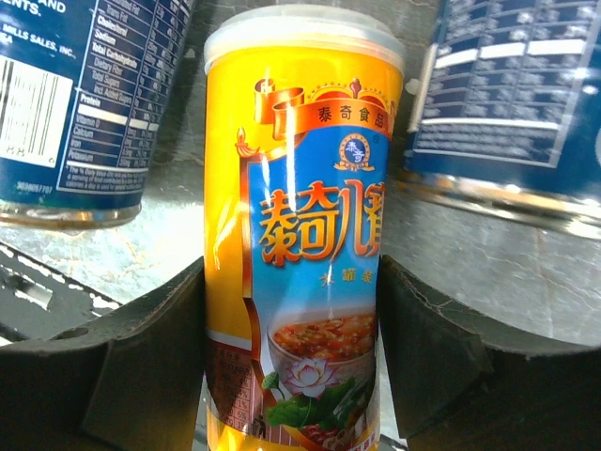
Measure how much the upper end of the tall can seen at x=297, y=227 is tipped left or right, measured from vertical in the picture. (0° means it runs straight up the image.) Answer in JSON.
{"direction": "none", "degrees": 0}
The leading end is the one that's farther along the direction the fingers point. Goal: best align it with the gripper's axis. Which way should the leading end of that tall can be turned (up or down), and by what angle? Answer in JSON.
{"turn": "down", "degrees": 44}
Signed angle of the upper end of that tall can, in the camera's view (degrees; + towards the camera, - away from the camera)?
6
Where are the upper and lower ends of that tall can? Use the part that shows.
x=298, y=5 and x=296, y=450
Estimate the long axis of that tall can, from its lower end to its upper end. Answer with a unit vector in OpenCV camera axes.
[0.00, -1.00, -0.08]
